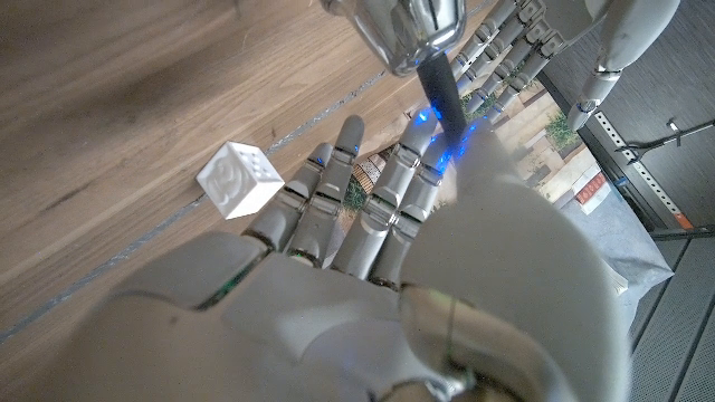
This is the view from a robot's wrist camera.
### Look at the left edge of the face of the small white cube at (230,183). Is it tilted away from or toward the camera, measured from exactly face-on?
Away

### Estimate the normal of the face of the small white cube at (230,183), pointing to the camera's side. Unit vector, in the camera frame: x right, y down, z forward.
x=-0.20, y=0.04, z=-0.98

